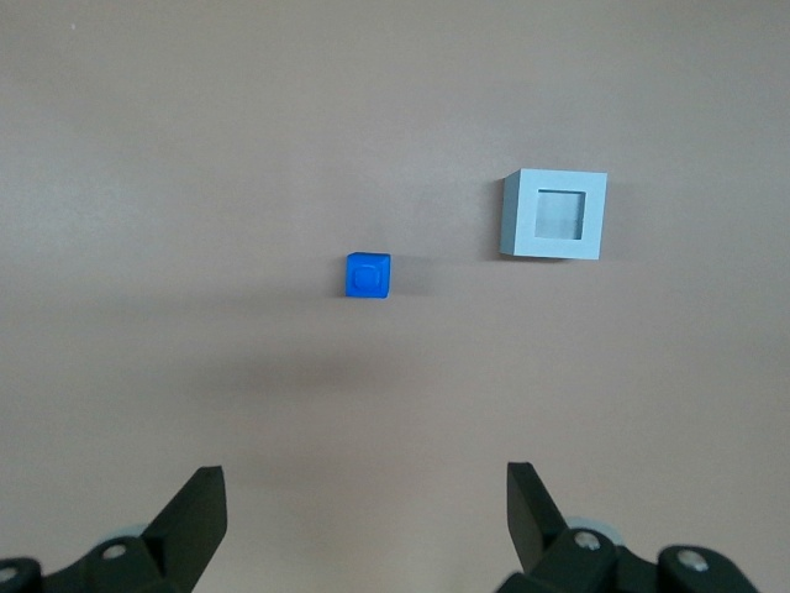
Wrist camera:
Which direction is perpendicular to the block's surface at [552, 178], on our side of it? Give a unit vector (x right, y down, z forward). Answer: [-0.01, 0.10, -0.99]
